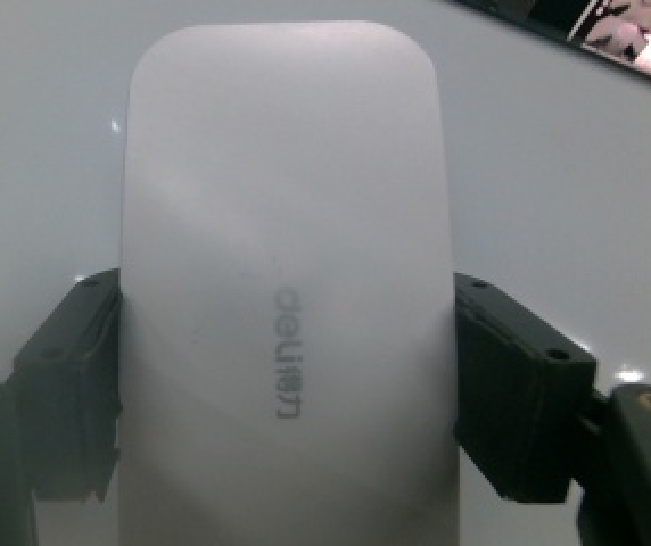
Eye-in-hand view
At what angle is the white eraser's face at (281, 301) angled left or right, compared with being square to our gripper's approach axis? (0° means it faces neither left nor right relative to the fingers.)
2° left.
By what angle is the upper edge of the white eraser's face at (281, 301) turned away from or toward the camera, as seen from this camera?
4° away.
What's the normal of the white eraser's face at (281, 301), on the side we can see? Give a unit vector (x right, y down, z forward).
x=0.16, y=-0.12, z=-0.98
